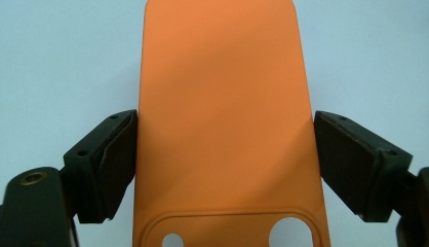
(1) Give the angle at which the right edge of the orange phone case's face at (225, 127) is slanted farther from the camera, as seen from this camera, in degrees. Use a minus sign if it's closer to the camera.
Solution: 4
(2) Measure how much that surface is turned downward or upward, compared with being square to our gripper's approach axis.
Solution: 32 deg upward
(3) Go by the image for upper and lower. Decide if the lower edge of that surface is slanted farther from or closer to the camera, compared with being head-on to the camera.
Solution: closer to the camera
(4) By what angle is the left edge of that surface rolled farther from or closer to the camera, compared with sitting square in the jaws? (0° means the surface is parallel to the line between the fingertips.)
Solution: 1 deg closer to the camera
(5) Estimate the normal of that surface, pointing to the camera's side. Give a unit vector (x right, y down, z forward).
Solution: (0.02, -0.25, -0.97)
